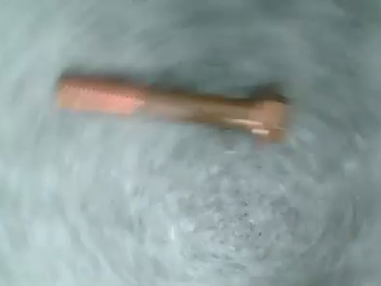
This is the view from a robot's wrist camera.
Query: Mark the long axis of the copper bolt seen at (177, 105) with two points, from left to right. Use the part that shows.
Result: (57, 89) and (286, 120)
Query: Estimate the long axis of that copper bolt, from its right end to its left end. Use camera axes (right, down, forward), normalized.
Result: [-0.99, -0.11, -0.01]
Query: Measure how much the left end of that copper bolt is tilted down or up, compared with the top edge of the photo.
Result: 8 degrees up
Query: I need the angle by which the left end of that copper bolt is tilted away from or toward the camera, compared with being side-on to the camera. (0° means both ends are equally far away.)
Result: 2 degrees away
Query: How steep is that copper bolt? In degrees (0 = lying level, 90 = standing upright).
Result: 1 degree
